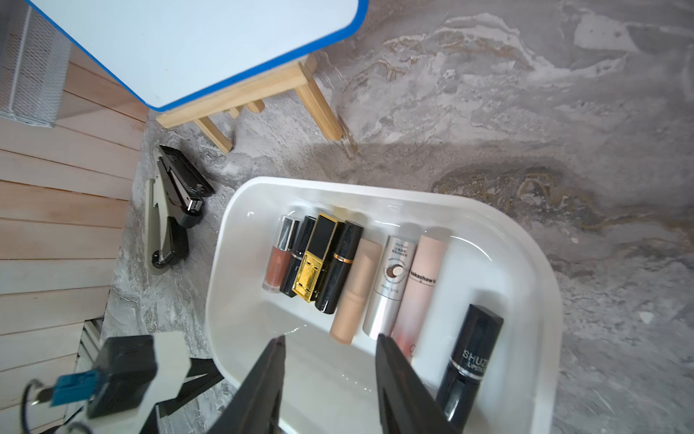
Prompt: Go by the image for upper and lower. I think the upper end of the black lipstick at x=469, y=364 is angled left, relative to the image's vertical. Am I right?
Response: No

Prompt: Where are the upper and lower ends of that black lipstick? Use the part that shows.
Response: x=489, y=310 and x=446, y=423

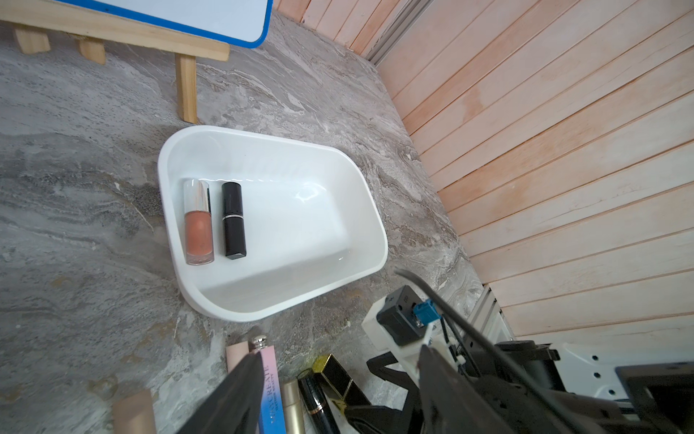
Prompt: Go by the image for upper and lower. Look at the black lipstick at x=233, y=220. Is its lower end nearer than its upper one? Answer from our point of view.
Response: Yes

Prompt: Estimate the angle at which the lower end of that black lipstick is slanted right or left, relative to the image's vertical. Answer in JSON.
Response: {"direction": "right", "degrees": 3}

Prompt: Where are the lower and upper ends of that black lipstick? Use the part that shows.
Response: x=235, y=258 and x=231, y=182

